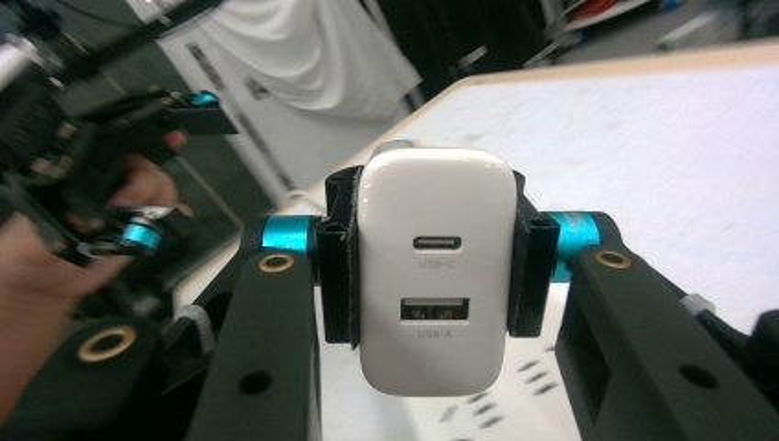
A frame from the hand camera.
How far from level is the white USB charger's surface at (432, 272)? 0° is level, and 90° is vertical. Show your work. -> Normal (right, down, forward): (-0.02, 0.21, -0.98)
Up: (-0.47, -0.76, -0.44)
Result: 73 degrees
